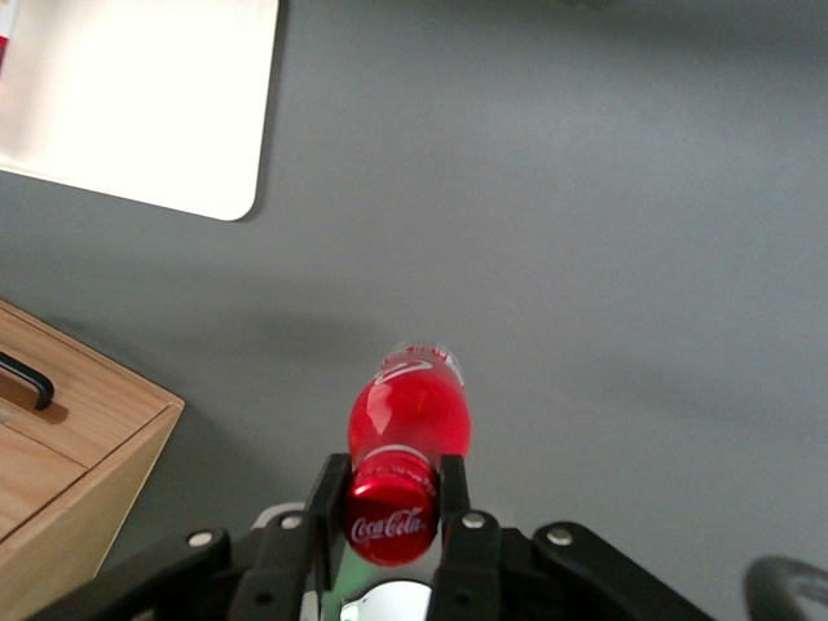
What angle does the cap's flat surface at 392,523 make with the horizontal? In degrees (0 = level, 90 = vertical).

7 degrees

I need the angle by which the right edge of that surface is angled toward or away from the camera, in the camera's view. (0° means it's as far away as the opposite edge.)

Toward by 5 degrees

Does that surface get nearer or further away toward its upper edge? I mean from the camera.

Nearer

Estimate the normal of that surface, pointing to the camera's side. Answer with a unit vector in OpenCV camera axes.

(-0.04, 0.16, -0.99)

